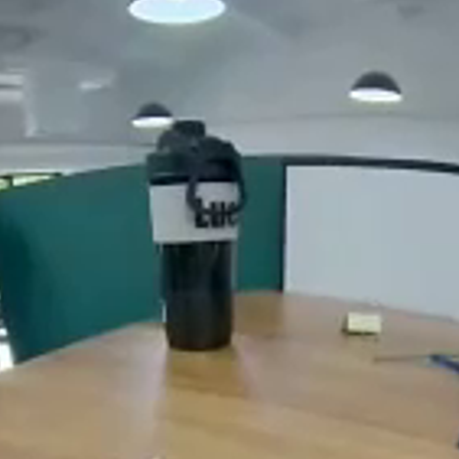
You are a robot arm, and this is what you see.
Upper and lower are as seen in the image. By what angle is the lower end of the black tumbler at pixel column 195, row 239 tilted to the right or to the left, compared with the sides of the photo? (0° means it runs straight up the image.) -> right by 4°
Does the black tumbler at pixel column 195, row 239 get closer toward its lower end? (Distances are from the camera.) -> no
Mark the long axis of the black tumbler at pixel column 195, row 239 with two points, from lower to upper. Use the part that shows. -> column 203, row 350 and column 189, row 121
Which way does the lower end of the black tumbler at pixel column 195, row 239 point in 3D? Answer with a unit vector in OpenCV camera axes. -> (0.03, 0.98, 0.17)
